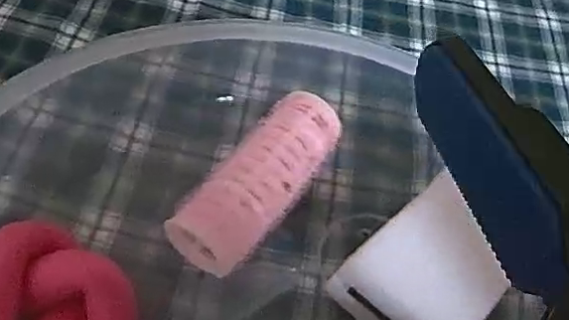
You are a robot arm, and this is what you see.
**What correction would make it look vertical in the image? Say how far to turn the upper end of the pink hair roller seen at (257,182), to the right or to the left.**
turn it to the left by 39°

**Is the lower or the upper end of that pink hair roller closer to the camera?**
the lower end

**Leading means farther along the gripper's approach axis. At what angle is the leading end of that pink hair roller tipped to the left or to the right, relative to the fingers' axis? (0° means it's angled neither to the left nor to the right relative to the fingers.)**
to the right by 41°

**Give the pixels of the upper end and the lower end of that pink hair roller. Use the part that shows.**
(322,98) and (187,262)

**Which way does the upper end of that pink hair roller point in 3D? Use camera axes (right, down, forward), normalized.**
(0.52, -0.69, 0.51)

